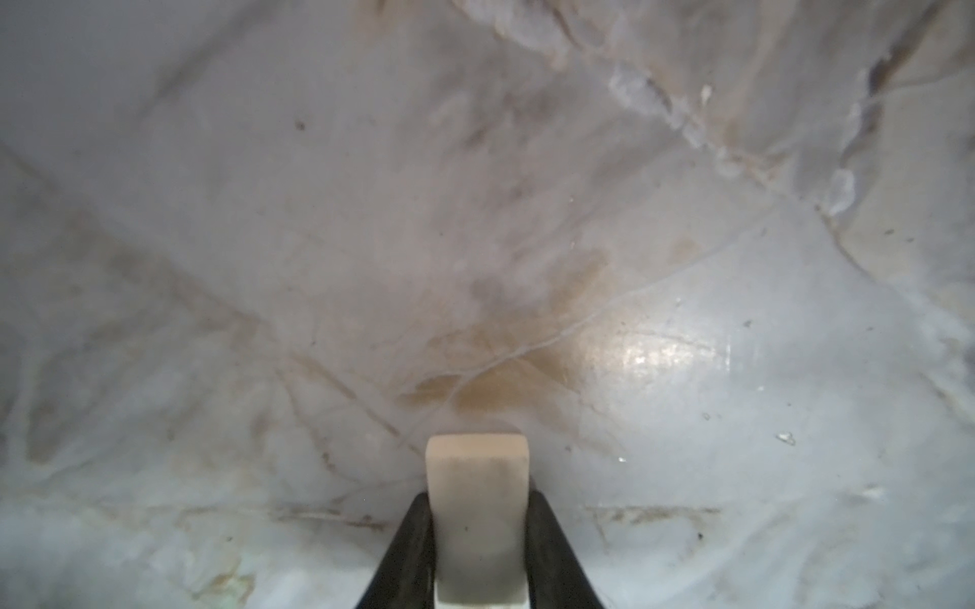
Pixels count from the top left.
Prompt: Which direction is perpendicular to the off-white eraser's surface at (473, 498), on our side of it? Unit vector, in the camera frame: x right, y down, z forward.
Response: [0.07, -0.04, -1.00]

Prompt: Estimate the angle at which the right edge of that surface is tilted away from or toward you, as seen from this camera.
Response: away by 2 degrees

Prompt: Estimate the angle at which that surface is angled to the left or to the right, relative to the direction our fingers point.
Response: right by 4 degrees

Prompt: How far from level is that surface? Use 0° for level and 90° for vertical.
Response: 17 degrees

